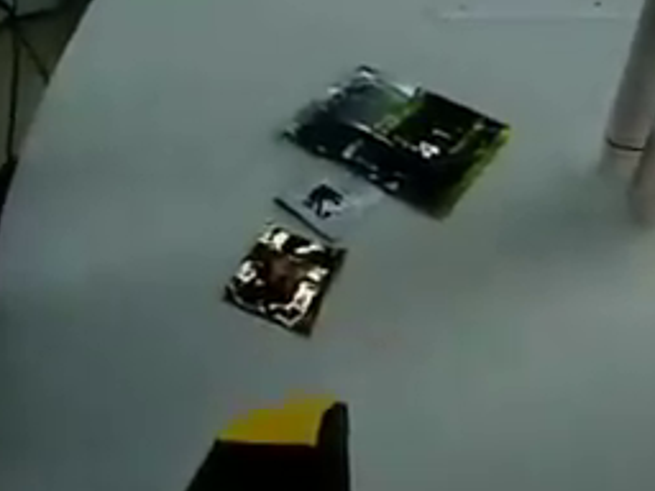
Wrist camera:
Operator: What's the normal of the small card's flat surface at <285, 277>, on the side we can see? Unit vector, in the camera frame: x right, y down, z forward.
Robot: (-0.11, -0.65, -0.75)
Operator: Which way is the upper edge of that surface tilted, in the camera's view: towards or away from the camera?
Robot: away
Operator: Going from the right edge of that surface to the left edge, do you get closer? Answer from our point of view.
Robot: no
